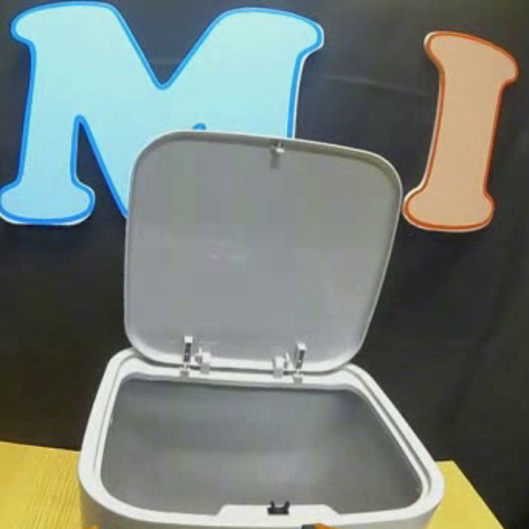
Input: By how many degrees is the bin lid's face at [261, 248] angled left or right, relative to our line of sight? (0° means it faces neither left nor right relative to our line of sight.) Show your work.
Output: Normal (right, down, forward): (0.13, 0.35, -0.93)
Result: 7° right
